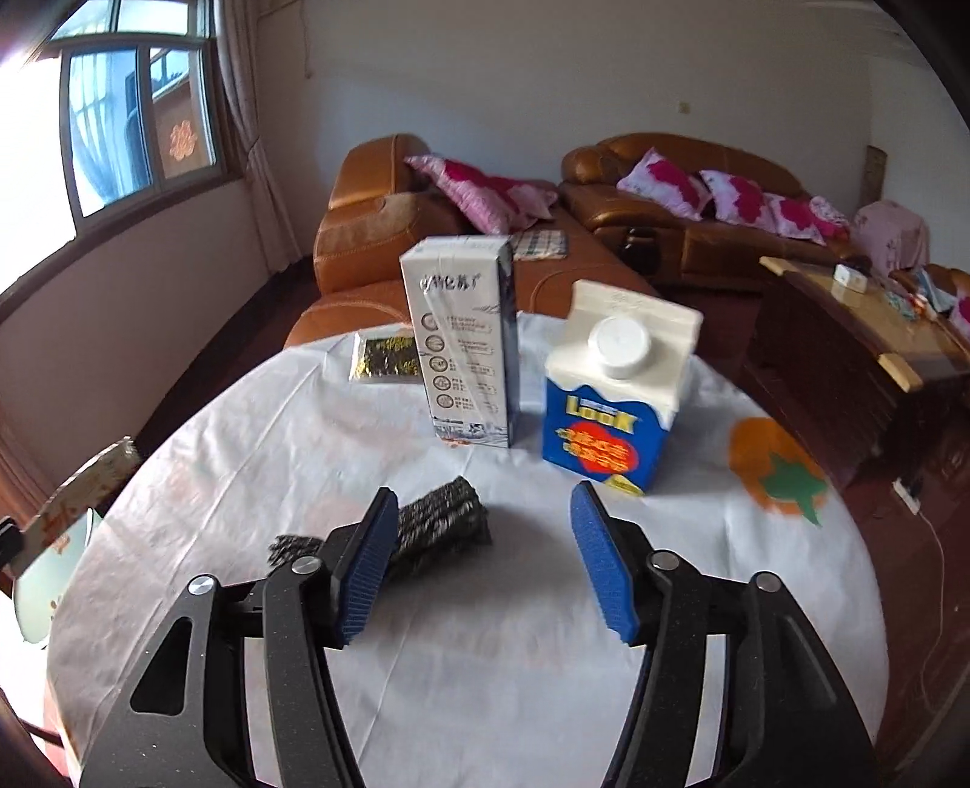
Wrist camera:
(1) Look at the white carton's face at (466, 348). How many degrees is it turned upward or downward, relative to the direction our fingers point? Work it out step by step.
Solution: Normal (right, down, forward): (-0.27, 0.61, -0.74)
Fingers: (-0.02, -0.25, 0.97)
Result: down by 26°
